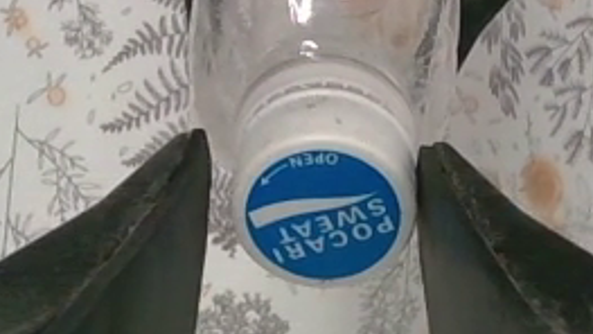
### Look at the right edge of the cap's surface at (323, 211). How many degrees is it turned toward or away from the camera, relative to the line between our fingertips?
Toward by 3°.

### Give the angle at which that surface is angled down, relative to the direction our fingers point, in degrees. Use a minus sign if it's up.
-23

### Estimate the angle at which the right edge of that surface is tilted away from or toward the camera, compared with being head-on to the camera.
Toward by 4°.

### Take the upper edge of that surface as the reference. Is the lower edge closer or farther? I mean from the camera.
Farther.

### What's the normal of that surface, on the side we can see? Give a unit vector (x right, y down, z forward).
(-0.09, 0.57, -0.82)

